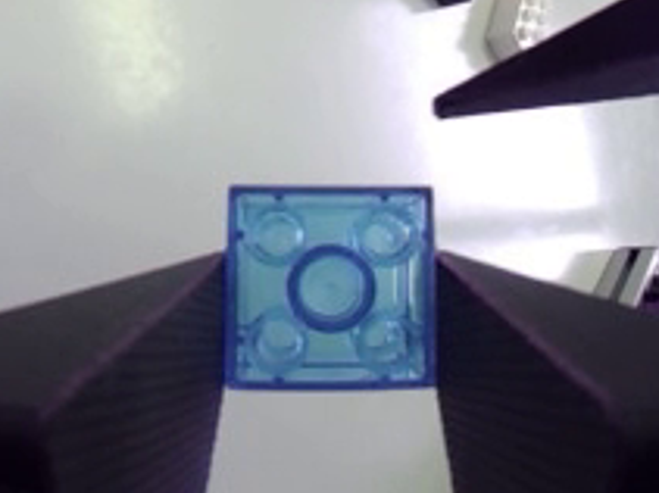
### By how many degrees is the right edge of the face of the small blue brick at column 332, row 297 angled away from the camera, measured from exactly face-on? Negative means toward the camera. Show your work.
Normal (right, down, forward): [0.03, -0.04, -1.00]
Result: 2

